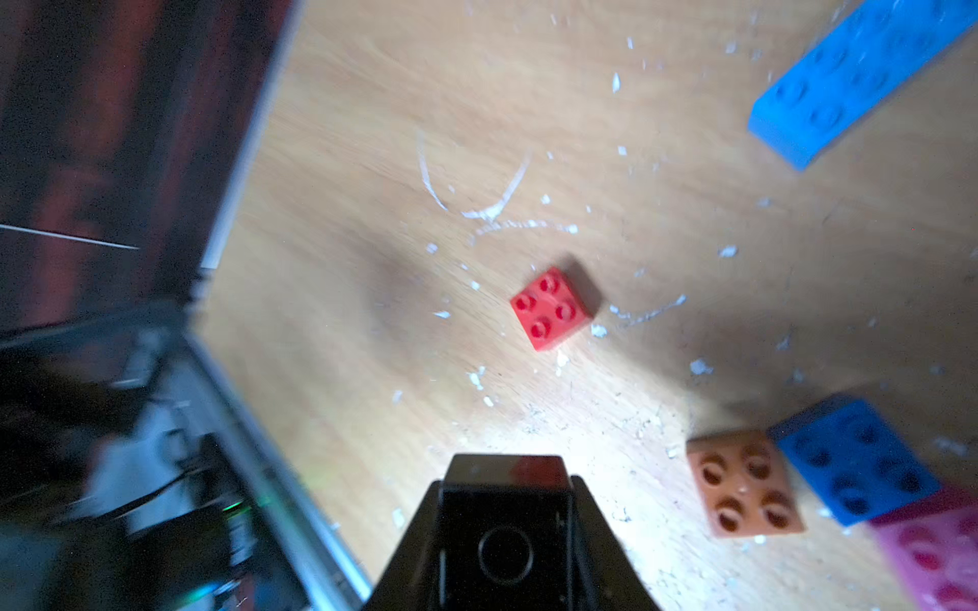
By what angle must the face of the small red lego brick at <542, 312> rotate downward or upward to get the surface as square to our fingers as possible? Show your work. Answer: Normal (right, down, forward): (-0.45, -0.07, -0.89)
Fingers: (0.02, -0.45, 0.89)
Result: Turn it 31 degrees down
